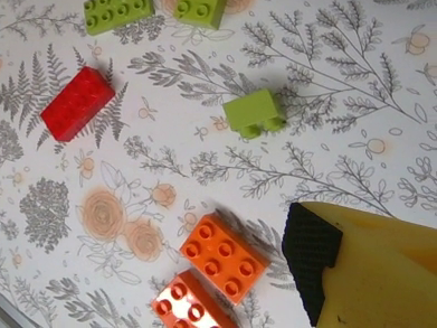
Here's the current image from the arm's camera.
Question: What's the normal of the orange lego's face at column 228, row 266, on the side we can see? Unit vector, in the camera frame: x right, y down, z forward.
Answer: (-0.28, 0.00, -0.96)

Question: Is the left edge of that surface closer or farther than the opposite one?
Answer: Farther.

